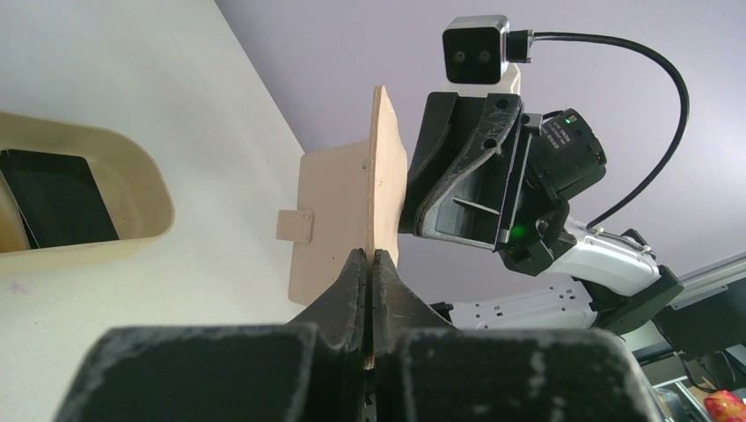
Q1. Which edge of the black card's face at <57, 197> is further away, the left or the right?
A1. The right edge.

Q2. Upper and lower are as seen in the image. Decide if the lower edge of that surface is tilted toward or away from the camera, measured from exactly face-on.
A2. Toward.

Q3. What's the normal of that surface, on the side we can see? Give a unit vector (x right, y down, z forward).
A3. (0.86, -0.42, -0.29)

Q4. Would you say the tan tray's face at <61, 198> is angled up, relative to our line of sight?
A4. Yes.

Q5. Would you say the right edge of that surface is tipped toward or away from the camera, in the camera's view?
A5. Away.

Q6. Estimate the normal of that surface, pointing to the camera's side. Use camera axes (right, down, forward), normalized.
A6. (0.86, -0.41, -0.29)

